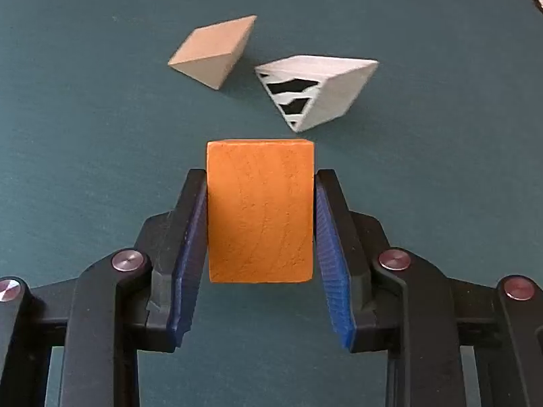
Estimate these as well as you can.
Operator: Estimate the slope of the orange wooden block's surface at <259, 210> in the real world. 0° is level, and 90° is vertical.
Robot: 39 degrees
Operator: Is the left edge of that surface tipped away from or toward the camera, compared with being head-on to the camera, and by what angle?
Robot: 3 degrees away
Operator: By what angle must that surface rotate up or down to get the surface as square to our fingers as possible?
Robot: turn it 22 degrees down
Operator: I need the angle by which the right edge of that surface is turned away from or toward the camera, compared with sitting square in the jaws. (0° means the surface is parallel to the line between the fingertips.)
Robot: 3 degrees toward
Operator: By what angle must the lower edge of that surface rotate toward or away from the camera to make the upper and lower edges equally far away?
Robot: turn it 12 degrees toward the camera
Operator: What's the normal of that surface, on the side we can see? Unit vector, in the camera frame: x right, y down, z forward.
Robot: (-0.03, 0.20, -0.98)
